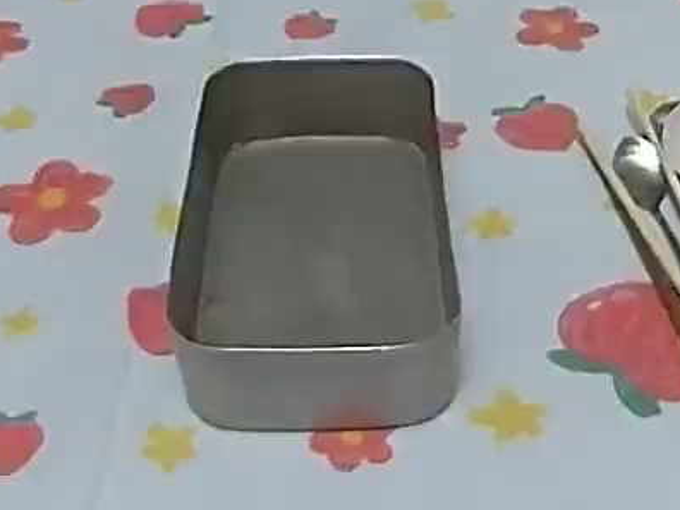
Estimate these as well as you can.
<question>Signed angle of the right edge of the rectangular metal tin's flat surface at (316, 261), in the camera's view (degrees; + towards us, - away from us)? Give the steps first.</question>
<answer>Normal (right, down, forward): [-0.04, -0.71, -0.71]
Result: 4</answer>
